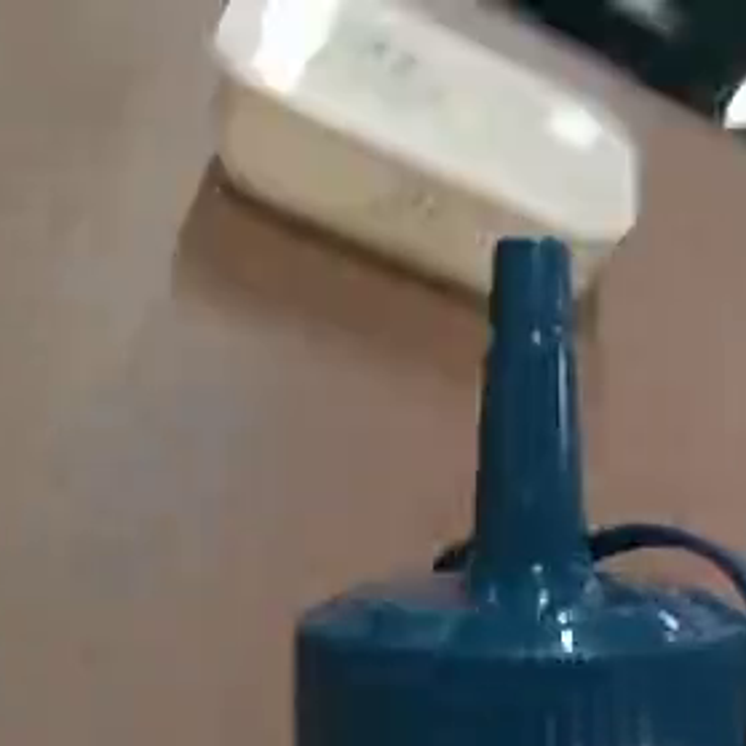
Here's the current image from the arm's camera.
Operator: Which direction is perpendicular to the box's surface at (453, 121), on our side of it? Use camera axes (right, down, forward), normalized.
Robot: [0.29, -0.70, -0.65]
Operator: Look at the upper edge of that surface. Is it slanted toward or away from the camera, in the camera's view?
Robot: away from the camera
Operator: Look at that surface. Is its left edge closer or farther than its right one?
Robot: closer
